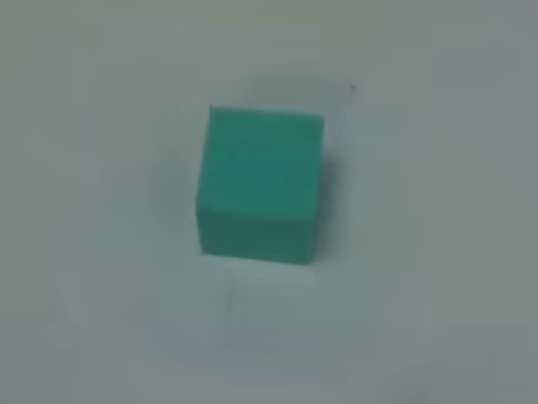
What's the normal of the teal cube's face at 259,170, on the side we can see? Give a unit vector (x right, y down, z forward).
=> [-0.01, -0.40, -0.92]
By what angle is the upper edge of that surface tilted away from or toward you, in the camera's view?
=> 25° away from me
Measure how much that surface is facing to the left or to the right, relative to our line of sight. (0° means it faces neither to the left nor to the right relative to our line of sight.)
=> 1° to the left
